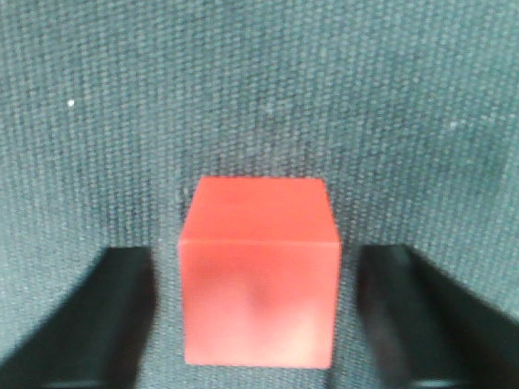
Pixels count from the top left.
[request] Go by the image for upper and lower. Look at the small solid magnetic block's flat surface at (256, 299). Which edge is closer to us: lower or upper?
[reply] Upper
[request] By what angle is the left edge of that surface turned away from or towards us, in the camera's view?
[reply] 4 degrees away
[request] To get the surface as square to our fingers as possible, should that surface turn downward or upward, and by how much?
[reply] Turn it 1 degree down
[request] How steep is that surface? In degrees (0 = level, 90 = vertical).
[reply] 2 degrees
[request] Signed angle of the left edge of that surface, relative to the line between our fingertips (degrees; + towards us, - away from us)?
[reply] -5
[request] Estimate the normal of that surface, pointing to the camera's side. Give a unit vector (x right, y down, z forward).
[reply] x=-0.05, y=0.42, z=-0.91
